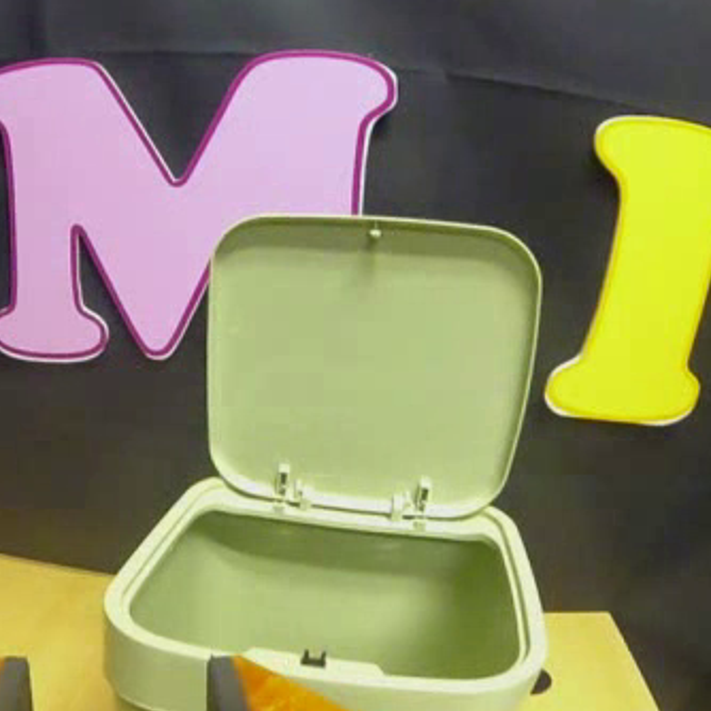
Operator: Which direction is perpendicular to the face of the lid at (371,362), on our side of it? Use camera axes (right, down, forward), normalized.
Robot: x=-0.10, y=0.25, z=-0.96
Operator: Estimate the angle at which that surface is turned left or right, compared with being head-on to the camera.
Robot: left by 5°
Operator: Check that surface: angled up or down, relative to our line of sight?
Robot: down
